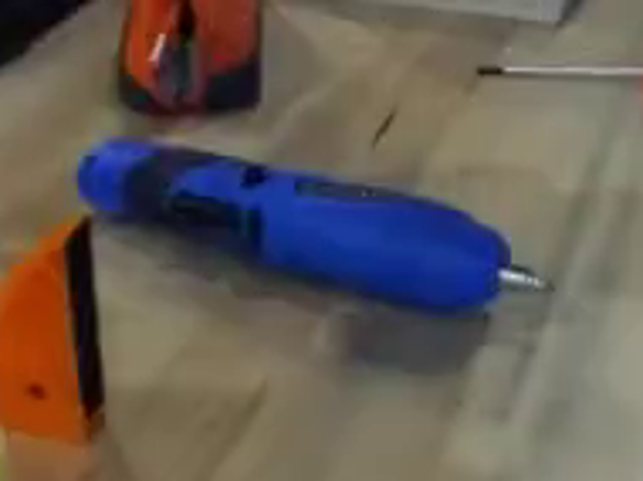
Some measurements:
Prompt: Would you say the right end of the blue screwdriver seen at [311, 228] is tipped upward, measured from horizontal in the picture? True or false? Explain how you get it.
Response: Ends: right [545, 290]; left [79, 166]
Result: false

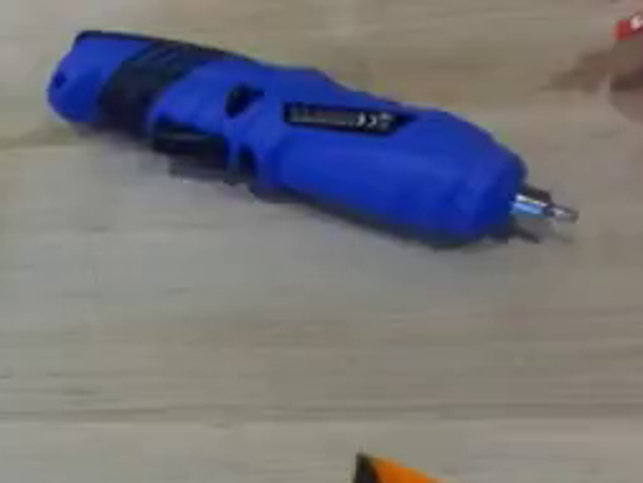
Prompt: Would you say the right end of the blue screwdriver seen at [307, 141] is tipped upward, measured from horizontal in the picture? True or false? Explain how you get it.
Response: Ends: right [571, 226]; left [56, 59]
Result: false

